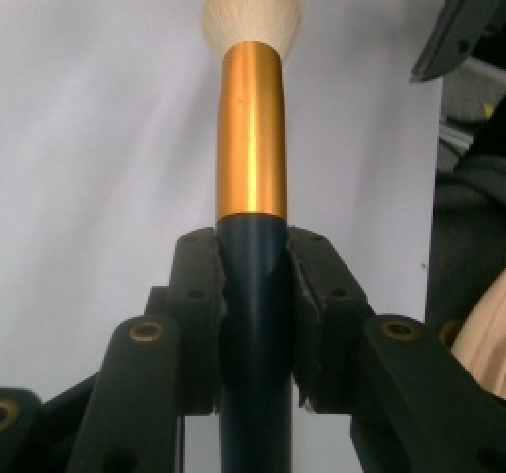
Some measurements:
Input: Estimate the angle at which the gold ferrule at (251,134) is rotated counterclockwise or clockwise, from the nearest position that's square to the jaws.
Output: 3° clockwise.
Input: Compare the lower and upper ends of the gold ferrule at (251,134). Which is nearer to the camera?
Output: Lower.
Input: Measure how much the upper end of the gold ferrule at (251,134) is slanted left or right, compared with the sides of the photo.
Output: 1° right.
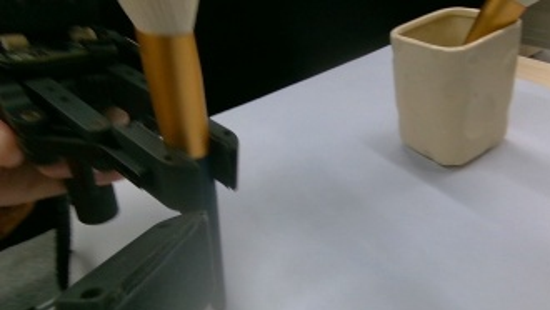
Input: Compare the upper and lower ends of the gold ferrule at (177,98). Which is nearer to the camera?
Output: Upper.
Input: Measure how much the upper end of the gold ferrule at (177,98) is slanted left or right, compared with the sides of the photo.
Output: 12° left.
